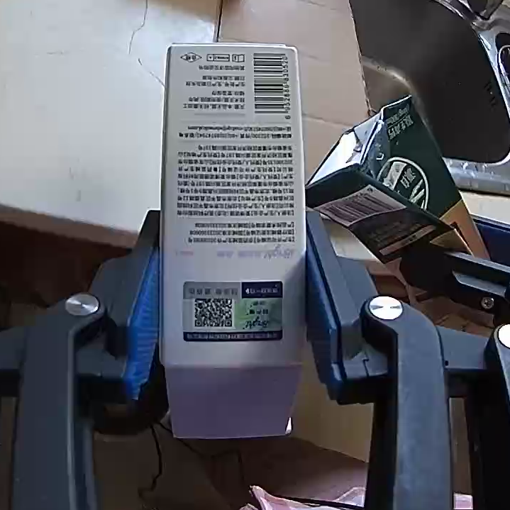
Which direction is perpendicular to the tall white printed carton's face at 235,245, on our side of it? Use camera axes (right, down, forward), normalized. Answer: (0.09, -0.04, -1.00)
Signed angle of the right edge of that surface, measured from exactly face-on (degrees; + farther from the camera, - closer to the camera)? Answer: 3
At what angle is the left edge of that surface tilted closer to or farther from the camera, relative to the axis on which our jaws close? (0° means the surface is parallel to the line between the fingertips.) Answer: 0°.
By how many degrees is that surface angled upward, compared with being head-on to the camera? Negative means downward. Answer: 3
